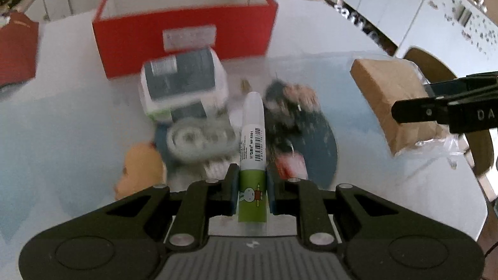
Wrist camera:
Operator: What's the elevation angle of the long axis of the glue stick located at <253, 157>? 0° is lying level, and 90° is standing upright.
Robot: 2 degrees
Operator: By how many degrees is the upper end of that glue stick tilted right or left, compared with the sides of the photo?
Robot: right by 1 degree
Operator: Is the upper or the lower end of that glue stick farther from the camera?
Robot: upper
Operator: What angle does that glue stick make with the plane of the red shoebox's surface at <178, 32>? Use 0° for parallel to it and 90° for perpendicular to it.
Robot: 67 degrees
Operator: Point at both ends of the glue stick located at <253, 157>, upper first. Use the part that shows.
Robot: <254, 92> and <251, 222>
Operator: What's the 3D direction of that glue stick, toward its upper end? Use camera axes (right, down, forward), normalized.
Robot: (0.03, -0.81, 0.58)
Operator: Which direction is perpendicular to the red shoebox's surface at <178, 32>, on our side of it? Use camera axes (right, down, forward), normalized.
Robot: (0.33, 0.84, -0.43)
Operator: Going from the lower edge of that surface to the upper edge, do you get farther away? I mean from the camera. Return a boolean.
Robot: false
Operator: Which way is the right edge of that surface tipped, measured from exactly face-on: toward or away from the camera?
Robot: away
